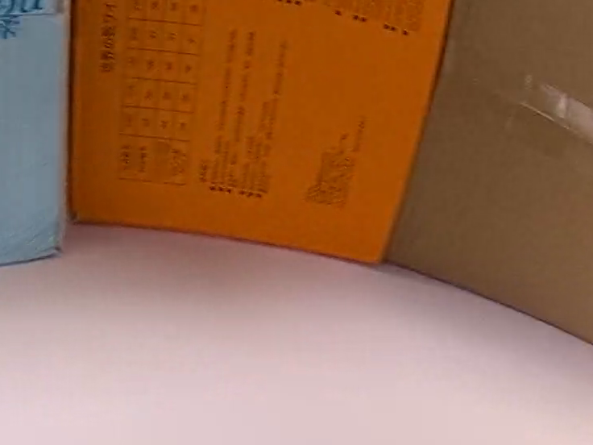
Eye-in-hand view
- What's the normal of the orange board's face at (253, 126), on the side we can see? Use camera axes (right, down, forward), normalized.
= [0.18, 0.38, -0.91]
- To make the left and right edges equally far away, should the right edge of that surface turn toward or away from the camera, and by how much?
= turn it 8 deg toward the camera
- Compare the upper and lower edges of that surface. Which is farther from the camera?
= the lower edge
